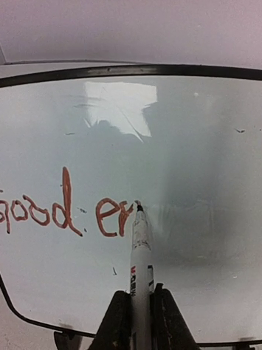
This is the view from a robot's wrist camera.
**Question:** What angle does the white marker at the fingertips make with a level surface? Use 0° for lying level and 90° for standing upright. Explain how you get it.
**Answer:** Ends: lower (141, 349); upper (142, 201)
Axis, upper to lower (right, down, forward): [-0.05, 0.39, -0.92]
Up: [-0.13, -0.63, -0.77]
Result: 28 degrees

